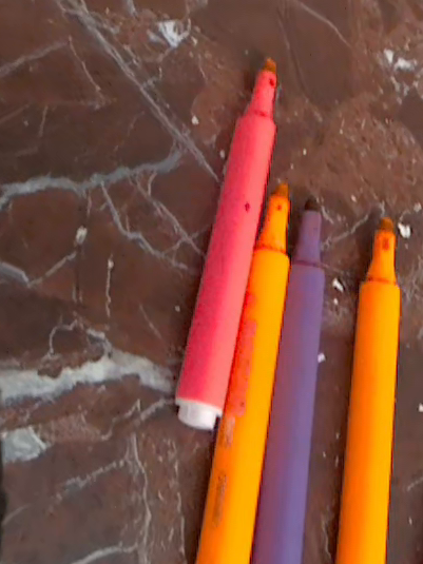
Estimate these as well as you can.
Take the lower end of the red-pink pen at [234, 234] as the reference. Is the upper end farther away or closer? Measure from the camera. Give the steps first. Ends: upper [271, 60]; lower [193, 426]
Axis, lower to upper (right, down, forward): (0.23, -0.95, 0.22)
Result: Farther away
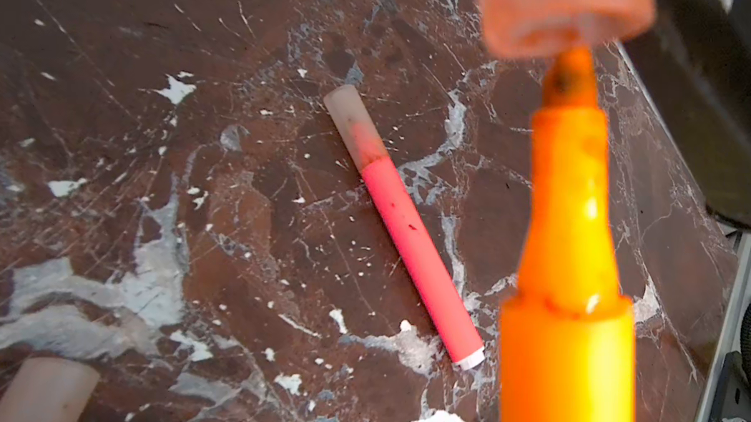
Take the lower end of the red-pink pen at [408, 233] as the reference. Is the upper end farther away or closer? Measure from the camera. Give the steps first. Ends: upper [336, 88]; lower [474, 366]
Axis, lower to upper (right, down, forward): (-0.43, -0.88, 0.20)
Result: Farther away
